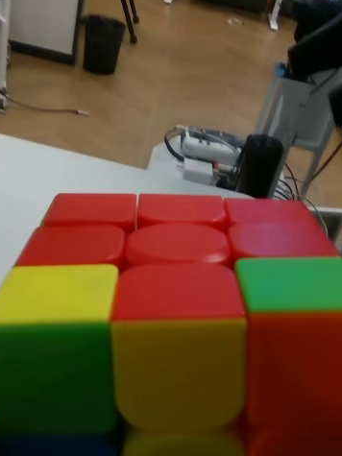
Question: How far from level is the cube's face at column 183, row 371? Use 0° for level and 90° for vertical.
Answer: 79°

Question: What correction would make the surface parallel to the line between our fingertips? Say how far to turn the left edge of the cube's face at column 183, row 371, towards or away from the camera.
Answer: 0°

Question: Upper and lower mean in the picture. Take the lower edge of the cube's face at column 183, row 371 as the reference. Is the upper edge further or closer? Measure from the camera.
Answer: closer

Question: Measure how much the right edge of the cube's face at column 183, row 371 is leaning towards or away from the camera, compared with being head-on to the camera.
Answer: 3° away from the camera

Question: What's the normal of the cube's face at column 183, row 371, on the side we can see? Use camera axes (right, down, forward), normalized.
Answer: (0.03, 0.37, -0.93)

